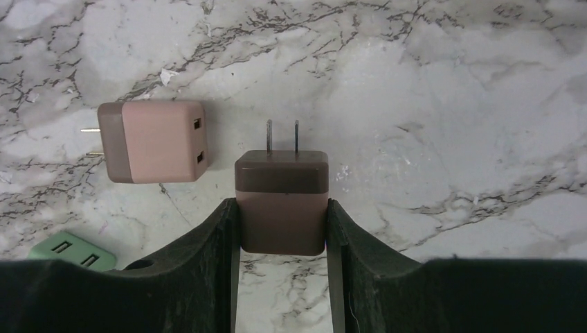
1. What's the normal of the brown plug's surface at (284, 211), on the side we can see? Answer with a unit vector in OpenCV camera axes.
[-0.07, 0.24, -0.97]
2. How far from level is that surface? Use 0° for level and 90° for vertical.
2°
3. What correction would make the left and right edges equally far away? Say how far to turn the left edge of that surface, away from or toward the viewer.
Turn it toward the viewer by 6°
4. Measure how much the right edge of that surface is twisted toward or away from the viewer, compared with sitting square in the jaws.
Toward by 3°
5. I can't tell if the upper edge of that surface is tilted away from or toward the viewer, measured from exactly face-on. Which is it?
Toward
